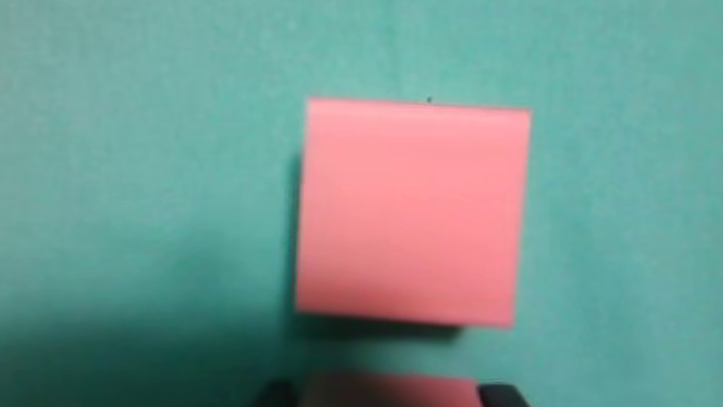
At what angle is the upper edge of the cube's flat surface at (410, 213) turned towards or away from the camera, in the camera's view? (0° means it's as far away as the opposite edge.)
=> towards by 5°
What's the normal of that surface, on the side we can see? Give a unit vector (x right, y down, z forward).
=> (-0.09, 0.08, -0.99)
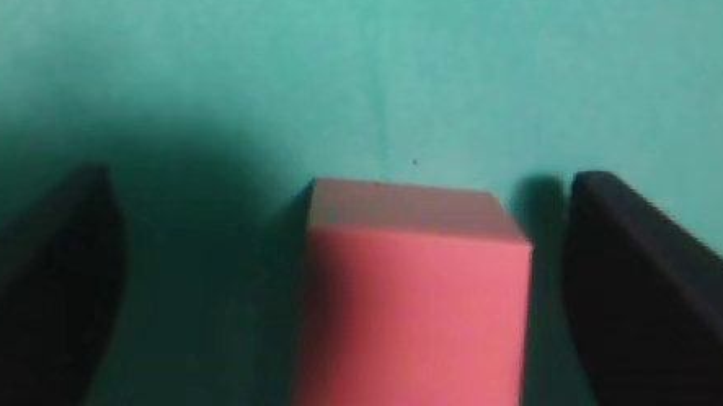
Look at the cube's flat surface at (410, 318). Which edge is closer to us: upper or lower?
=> upper
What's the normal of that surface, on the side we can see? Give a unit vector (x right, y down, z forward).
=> (-0.02, 0.24, -0.97)
